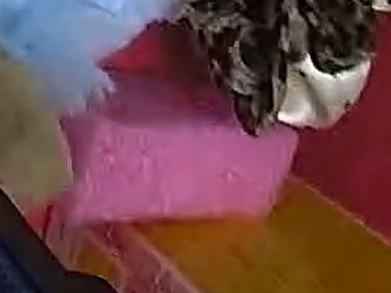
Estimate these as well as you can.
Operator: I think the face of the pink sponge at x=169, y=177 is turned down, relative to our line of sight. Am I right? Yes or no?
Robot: yes
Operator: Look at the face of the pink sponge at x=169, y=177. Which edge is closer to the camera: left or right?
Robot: left
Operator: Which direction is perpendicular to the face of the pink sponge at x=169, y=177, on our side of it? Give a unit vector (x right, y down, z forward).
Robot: x=0.57, y=0.38, z=-0.73
